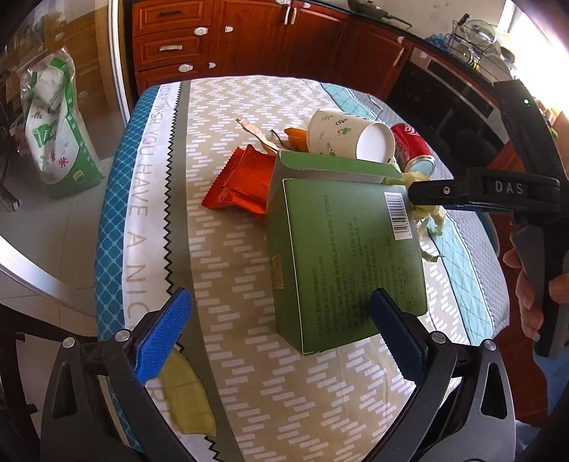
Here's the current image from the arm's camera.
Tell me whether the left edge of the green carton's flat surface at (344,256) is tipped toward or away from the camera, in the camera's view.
Toward.

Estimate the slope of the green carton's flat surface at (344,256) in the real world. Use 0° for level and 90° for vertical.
15°.

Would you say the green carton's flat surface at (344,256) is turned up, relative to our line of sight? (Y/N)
Y

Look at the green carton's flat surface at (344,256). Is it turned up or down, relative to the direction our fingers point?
Up.

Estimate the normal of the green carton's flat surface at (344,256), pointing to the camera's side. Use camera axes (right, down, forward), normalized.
x=0.24, y=-0.27, z=-0.93

